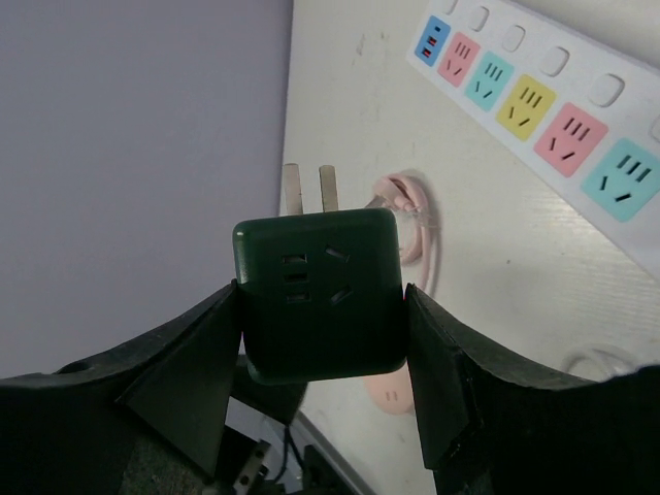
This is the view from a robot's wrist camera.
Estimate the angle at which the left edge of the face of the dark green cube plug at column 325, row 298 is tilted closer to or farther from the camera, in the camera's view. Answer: Farther by 1°
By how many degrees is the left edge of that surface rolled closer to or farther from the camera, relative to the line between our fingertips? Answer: Closer by 2°
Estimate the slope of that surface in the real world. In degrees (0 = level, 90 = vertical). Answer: 62°
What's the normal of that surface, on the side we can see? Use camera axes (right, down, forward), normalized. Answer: [0.00, 0.01, -1.00]
